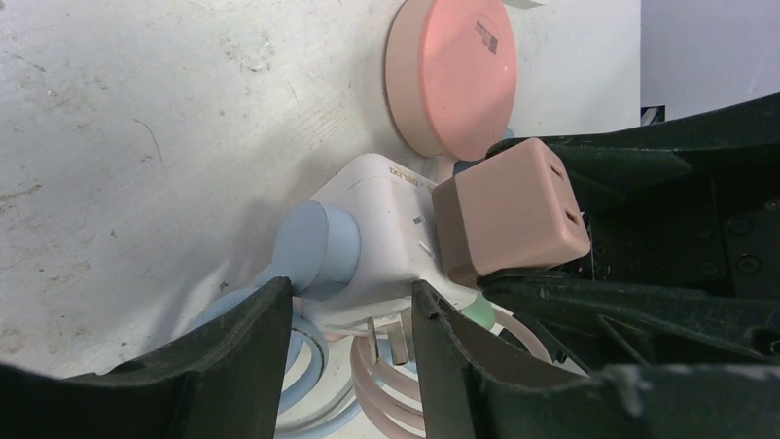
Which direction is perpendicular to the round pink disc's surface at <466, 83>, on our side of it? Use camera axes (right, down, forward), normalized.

[0.71, 0.17, -0.69]

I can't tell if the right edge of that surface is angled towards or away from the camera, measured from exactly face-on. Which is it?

away from the camera

